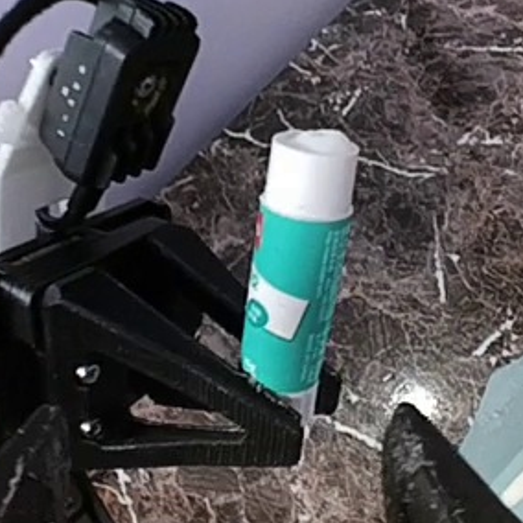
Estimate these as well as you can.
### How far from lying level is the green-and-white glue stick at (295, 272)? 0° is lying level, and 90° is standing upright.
47°

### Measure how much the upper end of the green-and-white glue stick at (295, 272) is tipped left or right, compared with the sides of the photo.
right by 7°

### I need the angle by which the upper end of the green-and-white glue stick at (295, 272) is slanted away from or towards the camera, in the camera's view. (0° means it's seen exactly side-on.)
towards by 26°

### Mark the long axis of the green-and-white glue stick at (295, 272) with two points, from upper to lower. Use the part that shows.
(311, 128) and (276, 416)

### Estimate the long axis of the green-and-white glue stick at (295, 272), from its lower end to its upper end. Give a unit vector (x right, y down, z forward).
x=0.09, y=-0.91, z=-0.41

